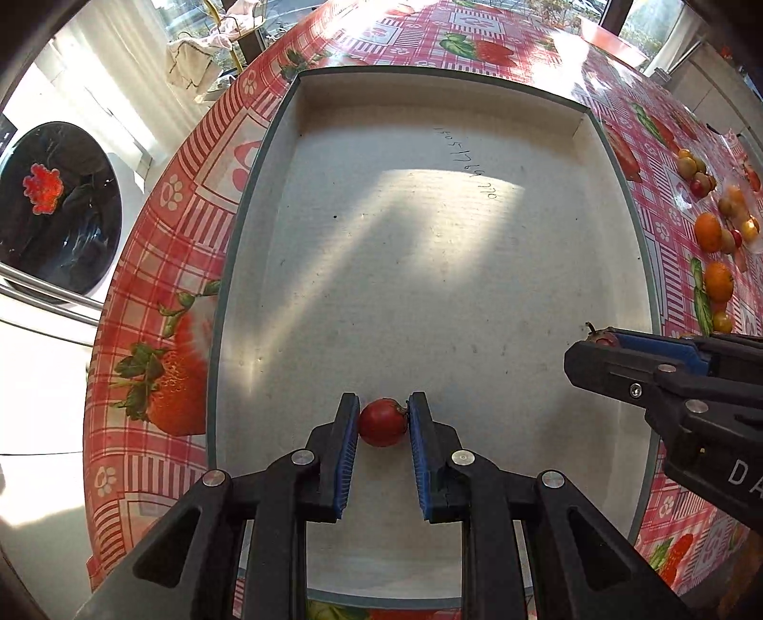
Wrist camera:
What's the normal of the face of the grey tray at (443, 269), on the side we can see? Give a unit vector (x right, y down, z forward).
[-0.04, -0.24, -0.97]
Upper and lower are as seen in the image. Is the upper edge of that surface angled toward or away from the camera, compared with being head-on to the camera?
Away from the camera
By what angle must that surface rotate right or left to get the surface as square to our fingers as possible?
Turn it right by 3°
